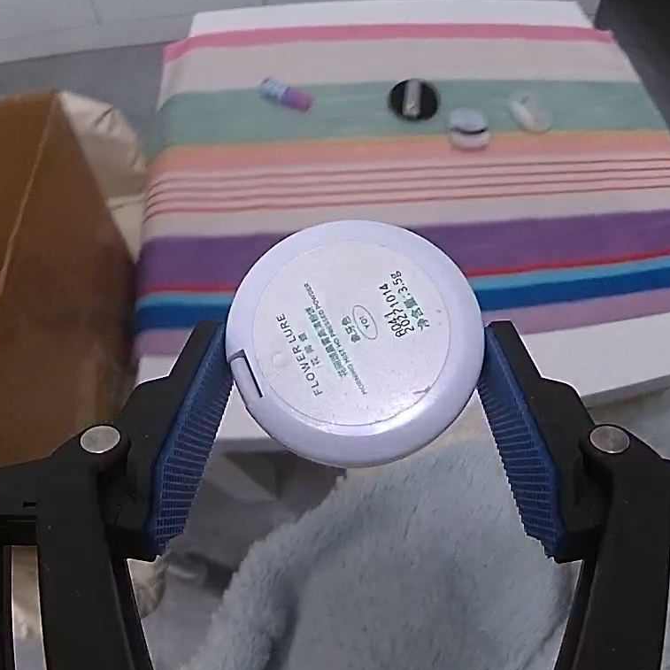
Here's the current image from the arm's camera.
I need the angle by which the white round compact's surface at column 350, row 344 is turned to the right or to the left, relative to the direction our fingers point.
5 degrees left

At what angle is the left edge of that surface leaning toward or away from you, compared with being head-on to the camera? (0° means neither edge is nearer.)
3 degrees away

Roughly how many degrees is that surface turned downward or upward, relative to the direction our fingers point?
45 degrees up

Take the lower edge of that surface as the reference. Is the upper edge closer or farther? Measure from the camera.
Farther

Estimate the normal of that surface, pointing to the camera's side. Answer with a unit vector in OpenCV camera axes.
[-0.07, -0.27, -0.96]

